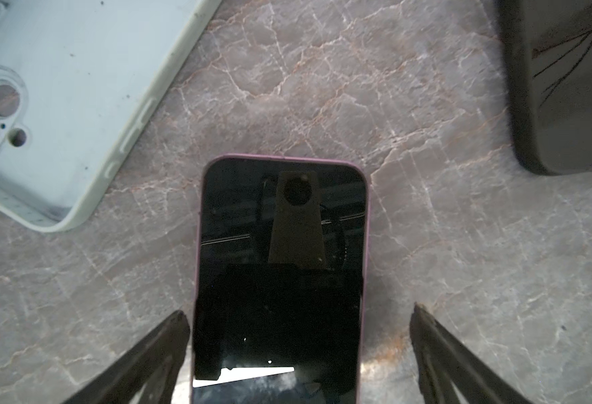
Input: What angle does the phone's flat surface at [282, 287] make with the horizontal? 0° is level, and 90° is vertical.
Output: 1 degree.
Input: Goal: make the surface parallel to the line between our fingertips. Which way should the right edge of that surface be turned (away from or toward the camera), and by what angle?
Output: Turn it 1 degree toward the camera.
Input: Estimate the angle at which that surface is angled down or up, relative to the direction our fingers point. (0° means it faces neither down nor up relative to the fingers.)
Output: 27 degrees up.
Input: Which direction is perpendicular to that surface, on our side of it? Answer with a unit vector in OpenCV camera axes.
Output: x=0.02, y=0.04, z=-1.00
